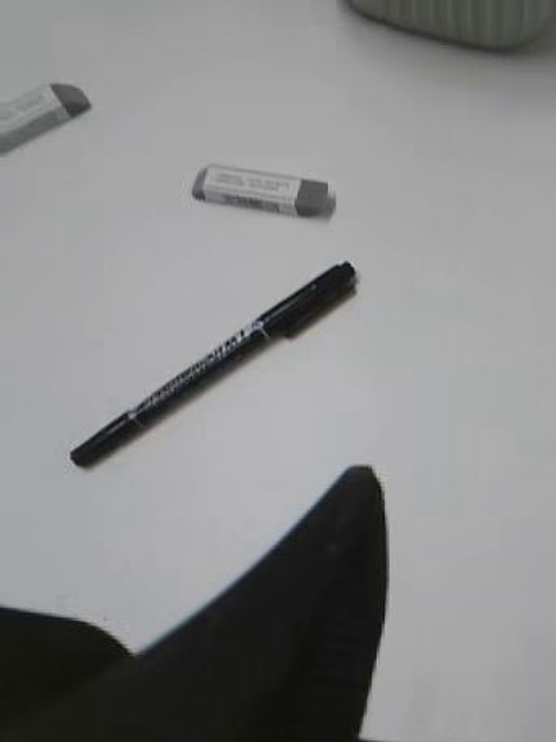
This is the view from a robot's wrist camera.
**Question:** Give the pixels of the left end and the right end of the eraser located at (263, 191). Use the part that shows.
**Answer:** (193, 179) and (329, 202)

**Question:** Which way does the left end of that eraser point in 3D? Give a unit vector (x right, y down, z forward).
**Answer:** (-0.94, -0.17, 0.29)

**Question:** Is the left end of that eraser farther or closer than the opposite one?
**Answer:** Farther

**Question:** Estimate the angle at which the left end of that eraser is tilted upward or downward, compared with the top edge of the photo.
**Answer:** 10 degrees up

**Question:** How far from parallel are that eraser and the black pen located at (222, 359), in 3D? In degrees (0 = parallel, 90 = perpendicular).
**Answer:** 50 degrees

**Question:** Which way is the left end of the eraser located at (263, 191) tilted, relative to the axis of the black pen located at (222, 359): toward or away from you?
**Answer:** Away

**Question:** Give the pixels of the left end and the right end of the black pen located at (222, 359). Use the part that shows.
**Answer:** (72, 460) and (354, 270)

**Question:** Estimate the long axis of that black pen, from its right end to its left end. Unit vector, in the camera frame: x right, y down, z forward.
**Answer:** (-0.81, 0.59, -0.06)

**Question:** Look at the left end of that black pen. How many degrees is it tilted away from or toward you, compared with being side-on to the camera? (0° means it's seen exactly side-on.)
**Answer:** 1 degree toward

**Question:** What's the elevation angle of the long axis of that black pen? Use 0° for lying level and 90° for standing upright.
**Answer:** 0 degrees

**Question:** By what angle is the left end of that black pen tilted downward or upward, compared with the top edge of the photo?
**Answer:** 34 degrees down

